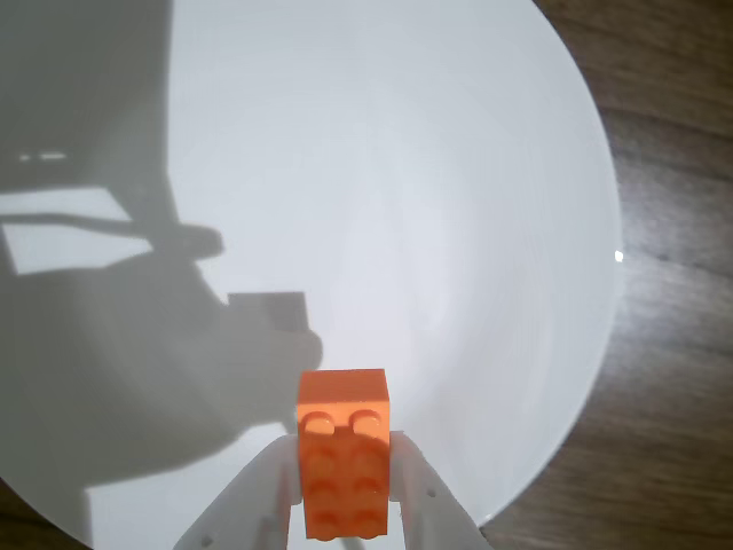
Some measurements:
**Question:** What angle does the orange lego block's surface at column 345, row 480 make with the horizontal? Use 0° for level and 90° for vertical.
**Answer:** 5 deg

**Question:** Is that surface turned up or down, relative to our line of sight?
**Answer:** Down

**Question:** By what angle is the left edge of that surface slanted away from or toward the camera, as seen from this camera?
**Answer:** Toward the camera by 3 deg

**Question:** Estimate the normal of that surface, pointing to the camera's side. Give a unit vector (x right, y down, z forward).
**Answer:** x=0.10, y=0.17, z=-0.98

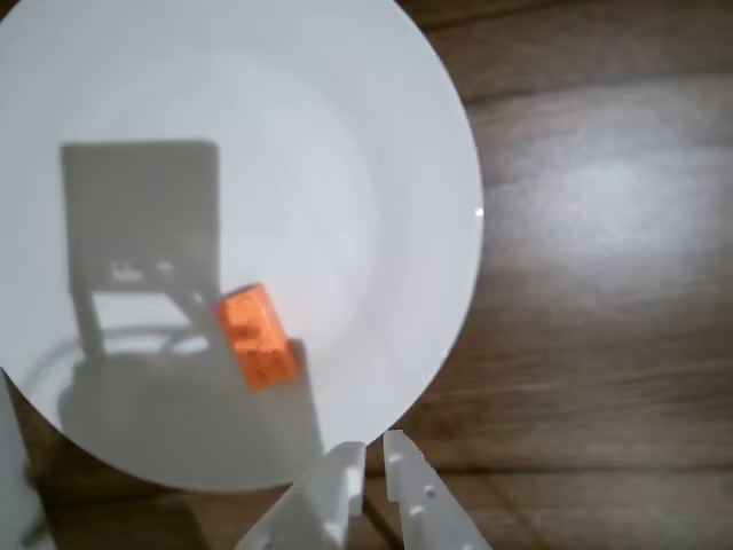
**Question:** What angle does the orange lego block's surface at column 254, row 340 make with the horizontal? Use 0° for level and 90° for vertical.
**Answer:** 2 deg

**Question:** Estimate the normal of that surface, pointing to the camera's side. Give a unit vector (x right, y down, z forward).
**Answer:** x=-0.03, y=0.01, z=-1.00

